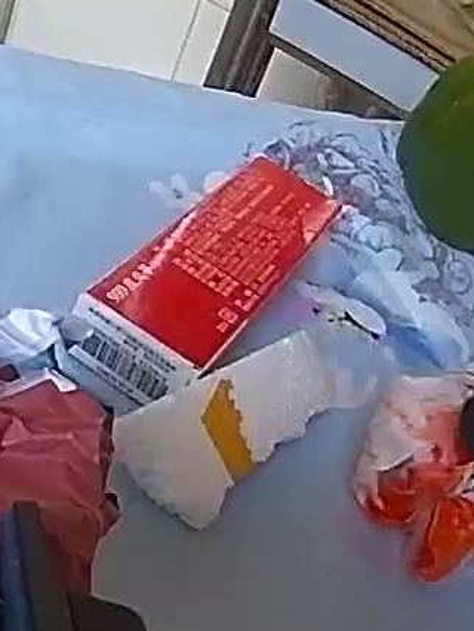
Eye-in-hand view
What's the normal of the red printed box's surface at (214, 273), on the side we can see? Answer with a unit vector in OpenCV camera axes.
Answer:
[0.41, -0.71, -0.57]
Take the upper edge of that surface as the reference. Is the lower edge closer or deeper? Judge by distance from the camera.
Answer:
Closer.
